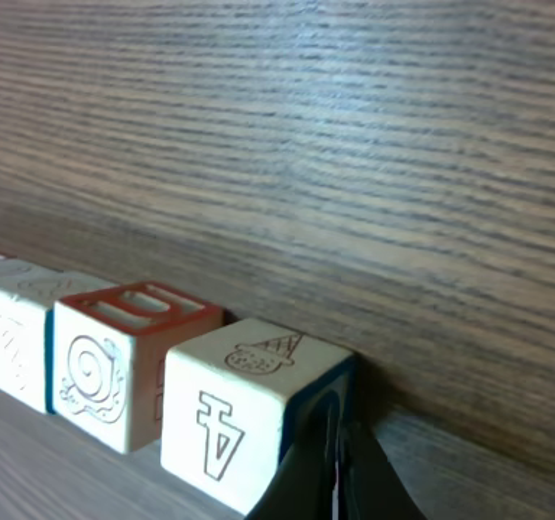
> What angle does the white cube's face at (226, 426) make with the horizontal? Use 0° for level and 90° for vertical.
6 degrees
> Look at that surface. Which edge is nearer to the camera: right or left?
Right
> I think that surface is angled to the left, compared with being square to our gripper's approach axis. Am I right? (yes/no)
Yes
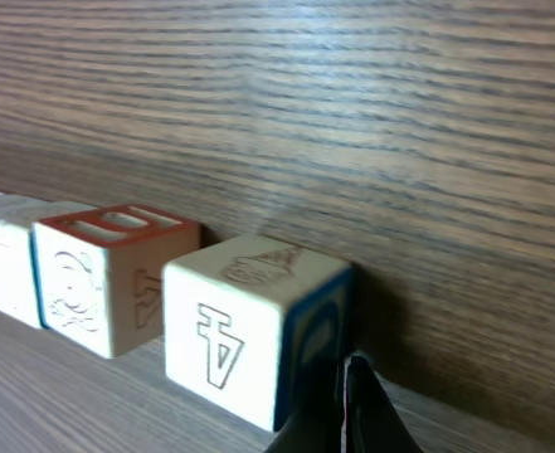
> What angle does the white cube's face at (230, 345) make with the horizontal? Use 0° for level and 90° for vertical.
1 degree
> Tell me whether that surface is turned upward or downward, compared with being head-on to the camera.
Down
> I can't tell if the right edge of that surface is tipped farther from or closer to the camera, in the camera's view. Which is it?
Closer
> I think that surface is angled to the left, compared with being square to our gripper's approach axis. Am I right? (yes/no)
Yes
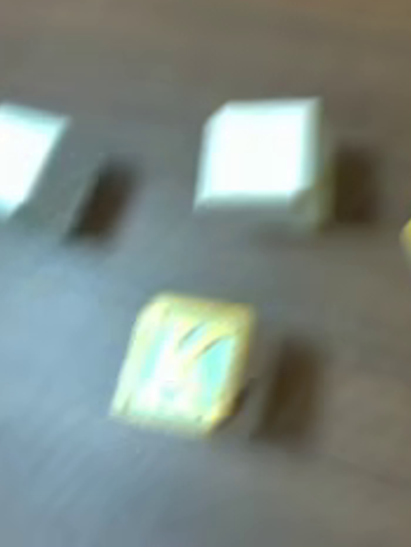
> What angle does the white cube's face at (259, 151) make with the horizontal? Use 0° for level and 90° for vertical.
5 degrees
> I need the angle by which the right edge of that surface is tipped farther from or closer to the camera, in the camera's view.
17 degrees closer
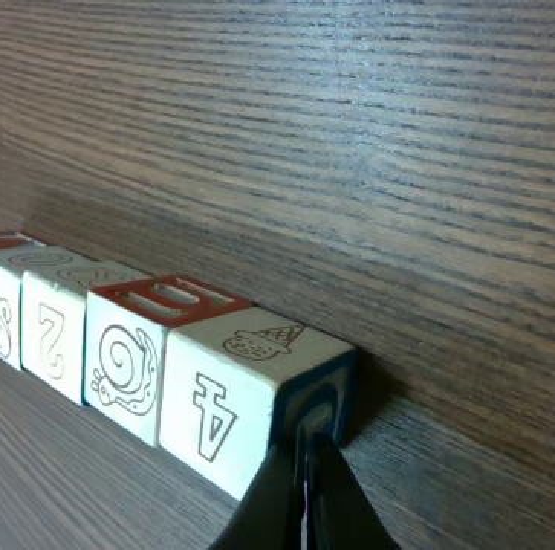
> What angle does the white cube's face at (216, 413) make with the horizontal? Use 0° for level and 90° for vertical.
2 degrees
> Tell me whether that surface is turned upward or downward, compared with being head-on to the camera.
Down
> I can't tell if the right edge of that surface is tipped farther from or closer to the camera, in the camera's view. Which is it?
Closer
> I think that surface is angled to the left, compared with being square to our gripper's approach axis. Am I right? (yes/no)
Yes
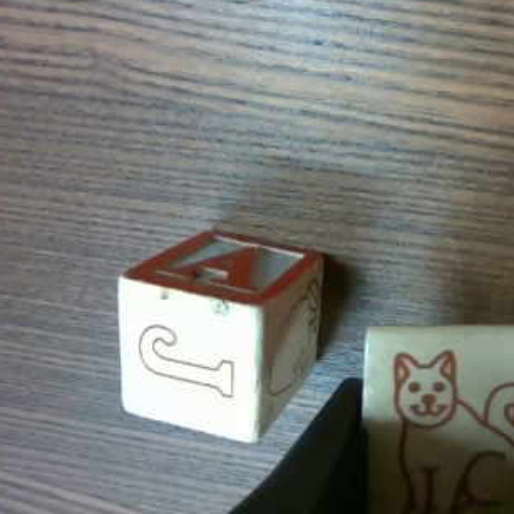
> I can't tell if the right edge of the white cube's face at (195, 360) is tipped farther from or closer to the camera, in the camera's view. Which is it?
Closer
